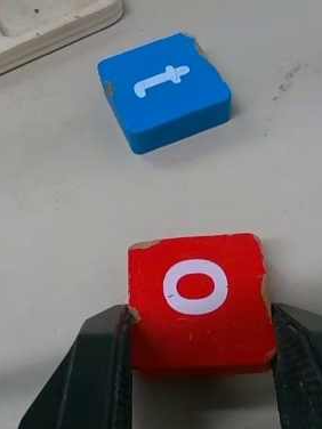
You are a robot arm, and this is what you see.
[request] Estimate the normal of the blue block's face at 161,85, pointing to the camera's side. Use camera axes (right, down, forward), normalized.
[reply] (-0.09, -0.50, -0.86)
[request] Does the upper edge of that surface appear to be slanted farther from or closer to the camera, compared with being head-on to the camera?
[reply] Farther.
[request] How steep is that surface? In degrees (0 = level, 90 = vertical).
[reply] 2°.
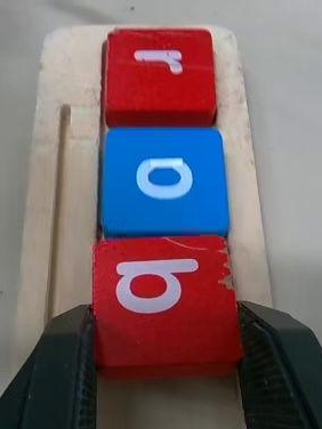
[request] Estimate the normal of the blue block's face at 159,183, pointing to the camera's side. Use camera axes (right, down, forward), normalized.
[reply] (0.08, -0.44, -0.89)
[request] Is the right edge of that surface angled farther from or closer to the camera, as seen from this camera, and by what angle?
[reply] Farther by 5°.
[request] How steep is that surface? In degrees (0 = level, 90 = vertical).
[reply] 4°.
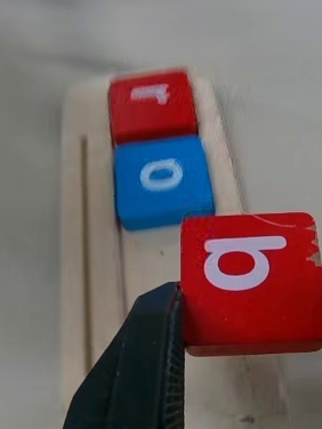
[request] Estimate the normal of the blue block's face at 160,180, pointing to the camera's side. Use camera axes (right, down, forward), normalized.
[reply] (-0.17, -0.55, -0.82)
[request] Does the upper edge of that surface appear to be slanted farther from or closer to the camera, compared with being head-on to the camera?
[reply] Farther.
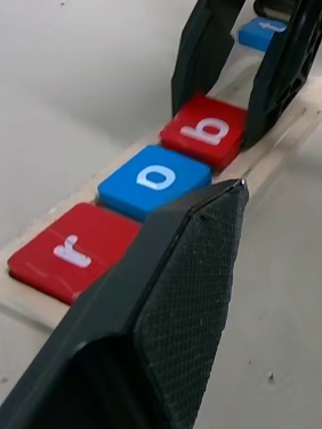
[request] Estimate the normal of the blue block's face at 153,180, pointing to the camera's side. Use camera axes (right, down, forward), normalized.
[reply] (-0.19, -0.64, -0.75)
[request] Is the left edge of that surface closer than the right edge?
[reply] No.
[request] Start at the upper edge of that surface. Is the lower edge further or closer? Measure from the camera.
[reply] Closer.
